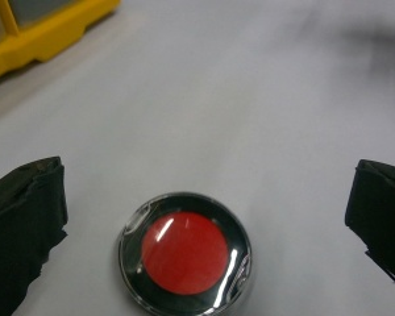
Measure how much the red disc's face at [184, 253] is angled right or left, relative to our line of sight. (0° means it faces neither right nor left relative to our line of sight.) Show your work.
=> Normal (right, down, forward): [0.13, -0.65, -0.75]
Result: 6 degrees right
